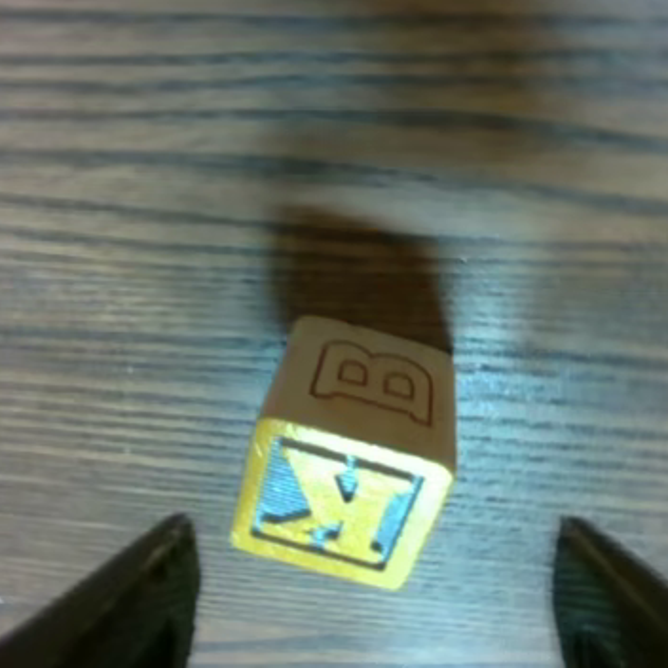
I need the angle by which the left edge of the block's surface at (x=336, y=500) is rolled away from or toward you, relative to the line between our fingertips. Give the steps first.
Normal (right, down, forward): [-0.13, 0.44, -0.89]
Line between the fingertips: [1.00, 0.01, -0.07]
Result: away by 4°

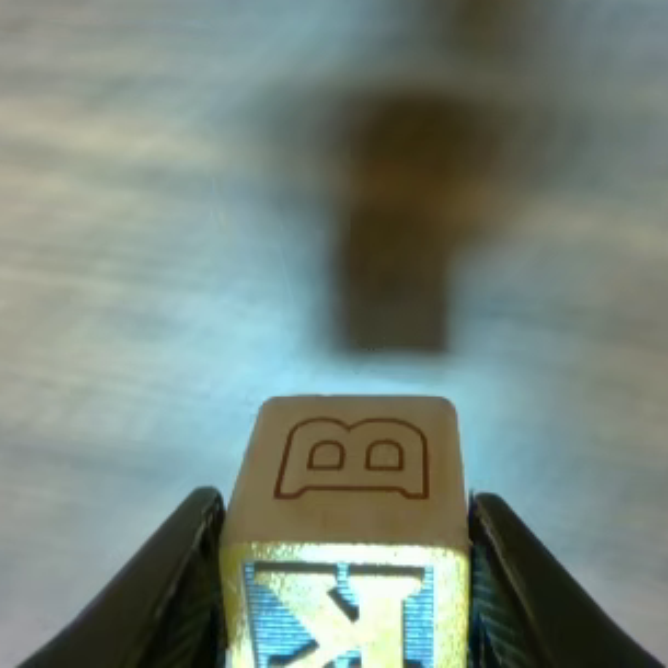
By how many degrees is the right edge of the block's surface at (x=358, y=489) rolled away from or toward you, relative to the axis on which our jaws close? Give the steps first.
Normal (right, down, forward): [-0.05, -0.86, -0.51]
Line between the fingertips: [1.00, 0.01, -0.02]
Result: toward by 3°

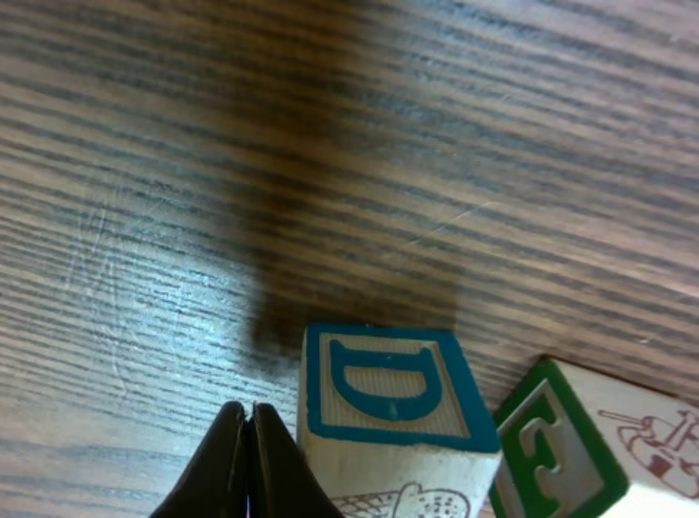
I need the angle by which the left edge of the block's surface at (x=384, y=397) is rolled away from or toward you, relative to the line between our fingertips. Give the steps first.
Normal (right, down, forward): [0.12, -0.81, -0.58]
Line between the fingertips: [0.98, 0.01, 0.21]
Result: 0°

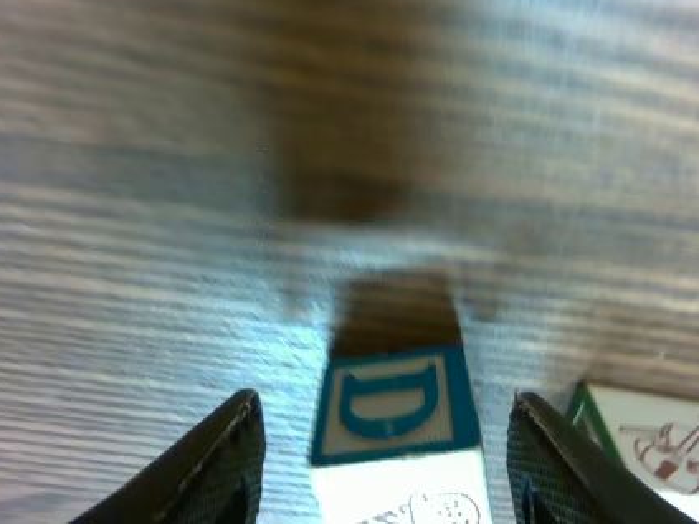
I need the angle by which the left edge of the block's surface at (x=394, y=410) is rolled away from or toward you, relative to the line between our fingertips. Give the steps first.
Normal (right, down, forward): [-0.21, -0.86, -0.46]
Line between the fingertips: [1.00, 0.01, -0.07]
Result: away by 11°

